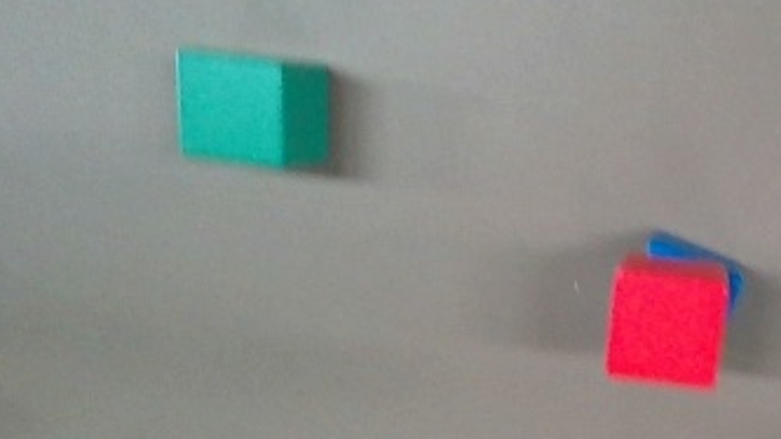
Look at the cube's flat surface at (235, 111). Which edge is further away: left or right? Left.
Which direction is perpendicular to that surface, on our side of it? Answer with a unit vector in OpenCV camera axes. (-0.34, 0.13, -0.93)
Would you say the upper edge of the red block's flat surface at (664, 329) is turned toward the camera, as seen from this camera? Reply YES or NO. YES
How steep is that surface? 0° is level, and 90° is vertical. 2 deg.
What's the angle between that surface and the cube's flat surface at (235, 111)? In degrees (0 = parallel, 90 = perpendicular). 2 deg.
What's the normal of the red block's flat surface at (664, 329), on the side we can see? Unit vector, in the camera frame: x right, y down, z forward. (-0.37, 0.14, -0.92)
